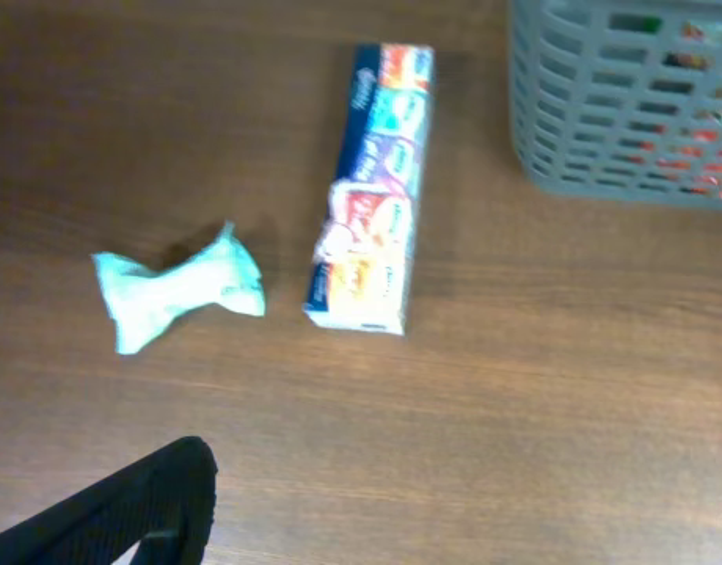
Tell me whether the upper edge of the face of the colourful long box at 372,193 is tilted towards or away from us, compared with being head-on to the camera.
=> away
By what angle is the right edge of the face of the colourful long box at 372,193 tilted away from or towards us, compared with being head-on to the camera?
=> 9 degrees towards
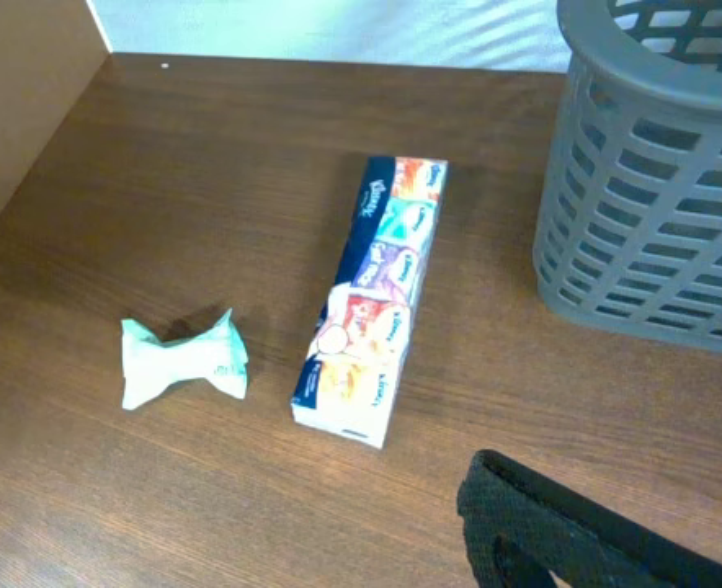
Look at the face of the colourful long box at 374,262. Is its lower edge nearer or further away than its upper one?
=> nearer
